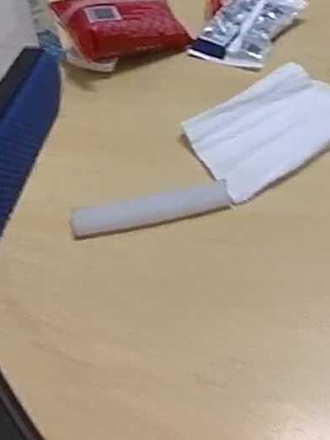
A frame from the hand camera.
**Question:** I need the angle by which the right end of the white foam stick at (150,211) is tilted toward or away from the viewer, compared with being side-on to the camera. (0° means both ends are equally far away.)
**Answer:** Toward by 2°

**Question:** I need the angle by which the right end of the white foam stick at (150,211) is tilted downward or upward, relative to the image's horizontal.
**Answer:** Up by 12°

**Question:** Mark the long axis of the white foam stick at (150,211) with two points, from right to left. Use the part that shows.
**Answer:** (229,191) and (70,226)

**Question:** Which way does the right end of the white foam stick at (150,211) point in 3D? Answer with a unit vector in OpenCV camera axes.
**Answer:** (0.97, -0.26, -0.01)

